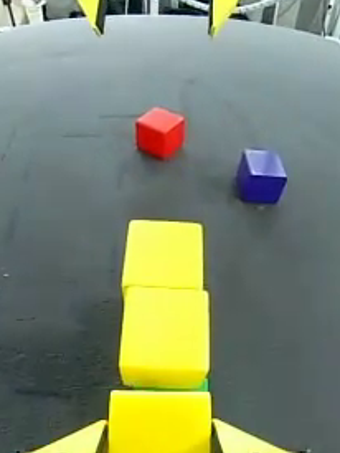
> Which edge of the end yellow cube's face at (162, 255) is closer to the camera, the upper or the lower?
lower
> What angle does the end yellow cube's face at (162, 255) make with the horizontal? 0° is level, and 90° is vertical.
1°
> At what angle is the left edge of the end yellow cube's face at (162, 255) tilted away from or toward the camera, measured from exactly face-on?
toward by 2°
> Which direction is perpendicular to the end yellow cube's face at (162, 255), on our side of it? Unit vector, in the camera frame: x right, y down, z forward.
(0.05, -0.61, -0.79)
